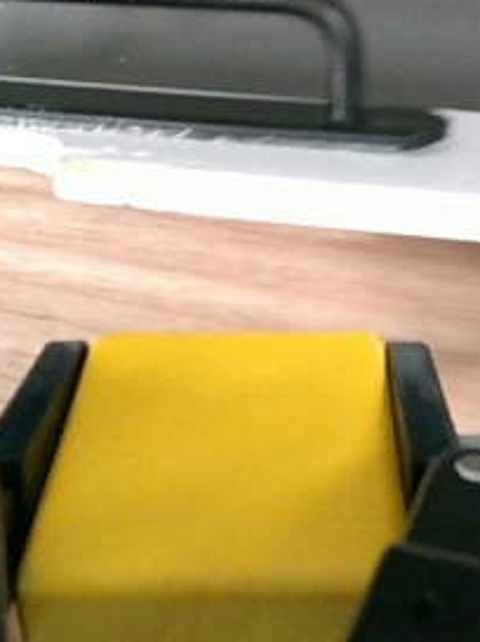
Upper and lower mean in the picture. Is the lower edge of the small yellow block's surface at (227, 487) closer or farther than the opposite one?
Closer
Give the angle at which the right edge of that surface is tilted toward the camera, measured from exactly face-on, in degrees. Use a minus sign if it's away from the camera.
2
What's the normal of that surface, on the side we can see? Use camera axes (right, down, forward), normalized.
[-0.01, -0.80, -0.59]
